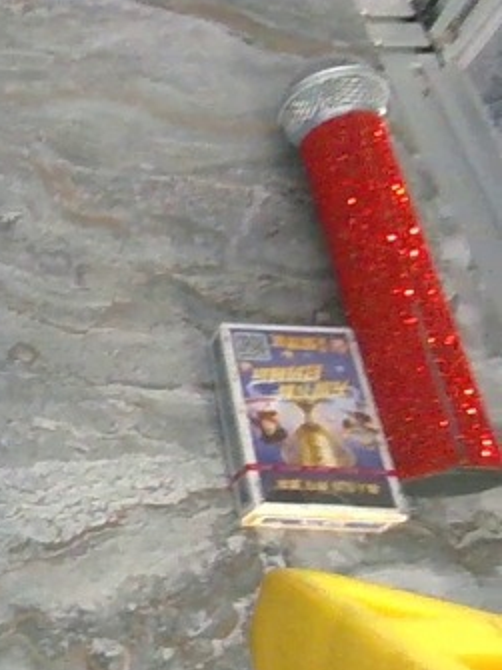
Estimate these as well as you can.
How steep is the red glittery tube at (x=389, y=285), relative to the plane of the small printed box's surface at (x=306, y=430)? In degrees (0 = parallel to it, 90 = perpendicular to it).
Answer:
2 degrees
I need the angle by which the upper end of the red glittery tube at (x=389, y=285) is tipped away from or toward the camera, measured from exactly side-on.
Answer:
Away from the camera by 28 degrees
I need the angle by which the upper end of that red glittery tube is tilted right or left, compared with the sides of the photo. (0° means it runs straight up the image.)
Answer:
Left by 19 degrees
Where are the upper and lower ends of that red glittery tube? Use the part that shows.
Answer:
(x=328, y=105) and (x=454, y=476)
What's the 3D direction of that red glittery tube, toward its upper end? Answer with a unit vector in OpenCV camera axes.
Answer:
(-0.18, -0.88, 0.44)
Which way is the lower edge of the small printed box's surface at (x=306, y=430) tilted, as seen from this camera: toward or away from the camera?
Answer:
Toward the camera
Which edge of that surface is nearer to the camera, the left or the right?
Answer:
The left edge
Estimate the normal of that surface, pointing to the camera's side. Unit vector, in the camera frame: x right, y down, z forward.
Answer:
(0.35, -0.50, -0.79)
